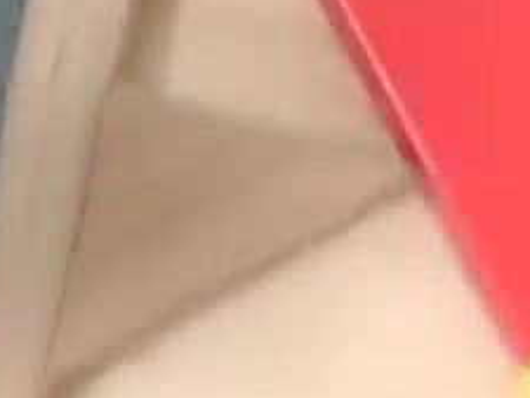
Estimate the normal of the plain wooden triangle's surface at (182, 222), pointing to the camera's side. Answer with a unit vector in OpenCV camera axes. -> [0.09, -0.13, -0.99]
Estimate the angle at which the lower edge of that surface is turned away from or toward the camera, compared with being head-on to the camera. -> toward by 6°
